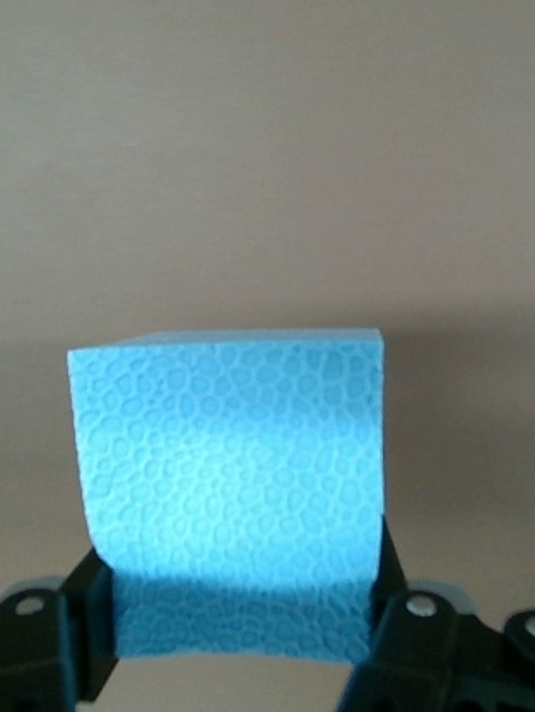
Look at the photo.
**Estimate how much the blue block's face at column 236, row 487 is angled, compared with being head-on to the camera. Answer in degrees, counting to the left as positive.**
13

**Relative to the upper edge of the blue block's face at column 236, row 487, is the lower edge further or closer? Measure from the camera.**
Further.

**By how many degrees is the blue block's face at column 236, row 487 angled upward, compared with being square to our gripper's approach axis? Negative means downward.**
2

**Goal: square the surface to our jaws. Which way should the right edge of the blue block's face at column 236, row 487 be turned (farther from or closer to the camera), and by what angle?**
Turn it farther from the camera by 8 degrees.

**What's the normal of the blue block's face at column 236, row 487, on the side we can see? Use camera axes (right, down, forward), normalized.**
[-0.18, 0.15, -0.97]

